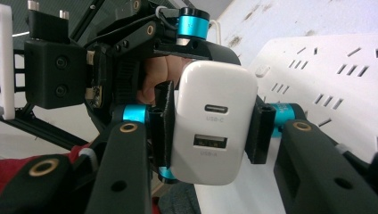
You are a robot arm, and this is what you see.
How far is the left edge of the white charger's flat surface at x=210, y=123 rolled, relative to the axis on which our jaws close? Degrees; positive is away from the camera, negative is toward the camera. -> -2
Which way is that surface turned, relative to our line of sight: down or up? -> Down
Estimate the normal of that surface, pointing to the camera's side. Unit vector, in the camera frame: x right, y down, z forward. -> x=0.04, y=0.21, z=-0.98
